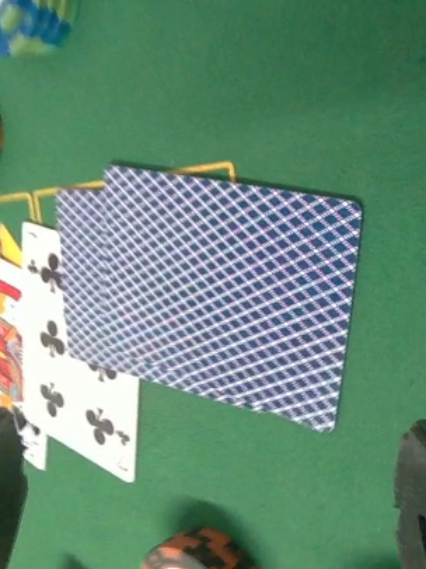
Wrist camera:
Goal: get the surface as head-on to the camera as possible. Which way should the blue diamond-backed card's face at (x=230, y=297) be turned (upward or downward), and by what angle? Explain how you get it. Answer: Normal (right, down, forward): (-0.58, 0.22, -0.79)
Result: Turn it 17° up.
